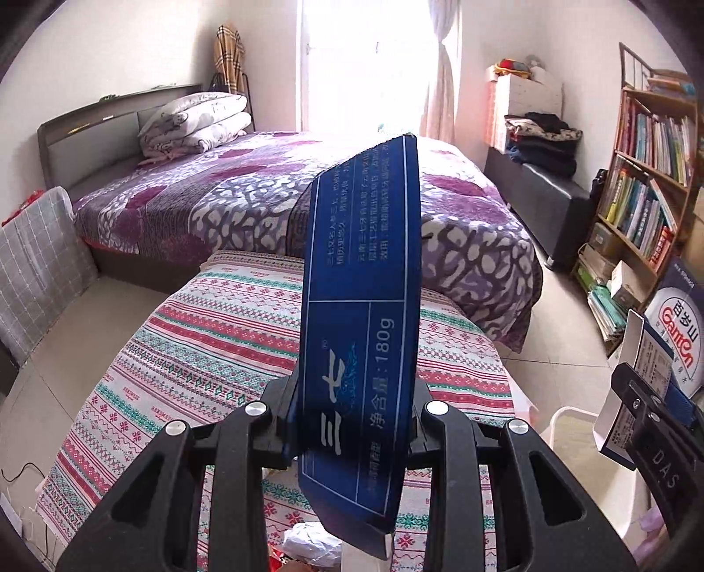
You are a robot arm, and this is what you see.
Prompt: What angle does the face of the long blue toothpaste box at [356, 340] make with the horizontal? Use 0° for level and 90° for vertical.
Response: 56°

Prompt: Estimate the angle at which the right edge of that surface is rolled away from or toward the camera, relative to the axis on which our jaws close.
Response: toward by 41°

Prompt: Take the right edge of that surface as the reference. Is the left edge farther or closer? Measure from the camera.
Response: farther

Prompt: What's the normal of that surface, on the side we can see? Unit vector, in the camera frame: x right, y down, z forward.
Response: (-0.63, -0.13, -0.77)

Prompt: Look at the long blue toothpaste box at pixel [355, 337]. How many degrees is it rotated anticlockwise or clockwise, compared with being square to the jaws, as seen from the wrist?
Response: clockwise by 3°

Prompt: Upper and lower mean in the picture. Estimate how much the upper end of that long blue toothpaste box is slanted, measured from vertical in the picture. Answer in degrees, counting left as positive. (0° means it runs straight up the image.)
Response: -3

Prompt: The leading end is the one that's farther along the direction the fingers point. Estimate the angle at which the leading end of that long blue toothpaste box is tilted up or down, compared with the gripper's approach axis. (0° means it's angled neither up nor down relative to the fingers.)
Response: up by 69°

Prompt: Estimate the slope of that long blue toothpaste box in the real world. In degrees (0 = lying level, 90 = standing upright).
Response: 43°

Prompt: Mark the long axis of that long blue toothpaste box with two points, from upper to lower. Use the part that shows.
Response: [362, 131] and [343, 539]

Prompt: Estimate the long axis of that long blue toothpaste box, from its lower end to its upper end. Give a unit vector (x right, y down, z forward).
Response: (0.04, -0.99, 0.13)

